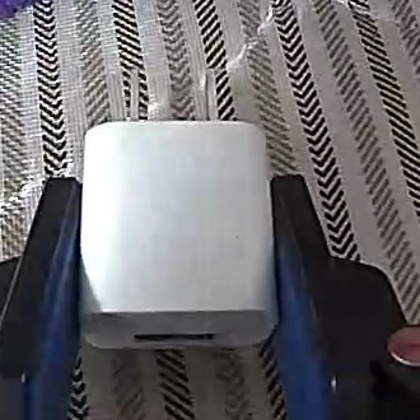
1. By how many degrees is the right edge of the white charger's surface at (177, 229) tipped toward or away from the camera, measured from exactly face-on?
away from the camera by 3 deg
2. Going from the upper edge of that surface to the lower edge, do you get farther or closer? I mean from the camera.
closer
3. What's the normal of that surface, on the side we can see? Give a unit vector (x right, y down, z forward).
[0.09, -0.31, -0.95]
